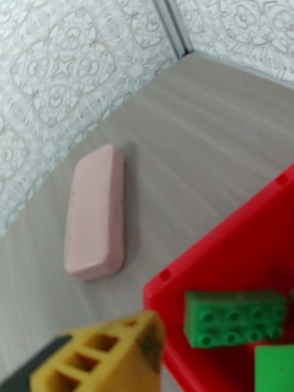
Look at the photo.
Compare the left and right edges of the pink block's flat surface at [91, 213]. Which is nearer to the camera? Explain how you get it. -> Normal (right, down, forward): [-0.49, -0.52, -0.70]
Result: the right edge
